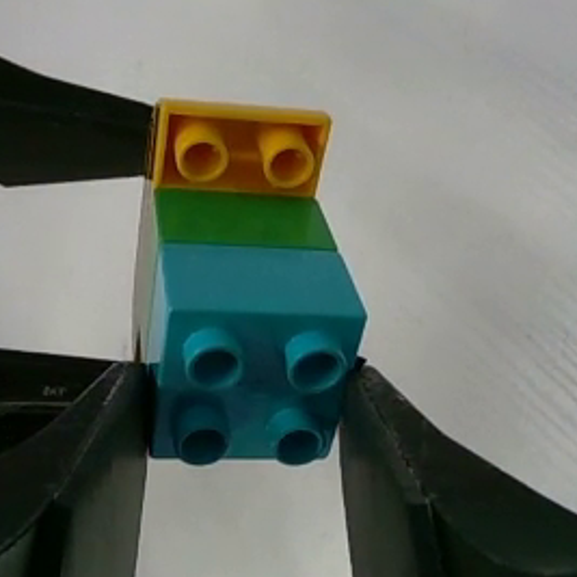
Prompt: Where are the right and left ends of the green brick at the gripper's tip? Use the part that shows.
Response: (338, 228) and (154, 213)

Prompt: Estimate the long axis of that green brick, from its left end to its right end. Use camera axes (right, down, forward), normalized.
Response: x=0.98, y=0.07, z=0.16

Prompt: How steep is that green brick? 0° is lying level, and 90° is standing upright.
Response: 58°.

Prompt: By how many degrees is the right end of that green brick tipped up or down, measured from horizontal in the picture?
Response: 5° down.

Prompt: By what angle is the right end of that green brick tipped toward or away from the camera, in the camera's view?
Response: 6° away.

